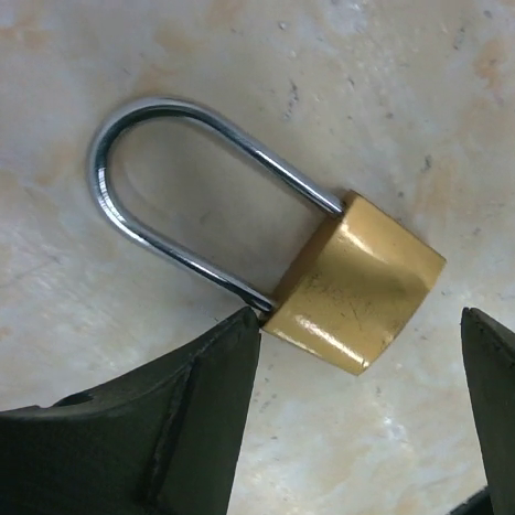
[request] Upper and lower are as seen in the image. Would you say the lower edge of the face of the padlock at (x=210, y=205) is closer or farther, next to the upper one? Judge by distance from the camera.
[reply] farther
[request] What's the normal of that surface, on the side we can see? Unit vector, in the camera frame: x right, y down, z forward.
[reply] x=0.12, y=0.36, z=-0.93
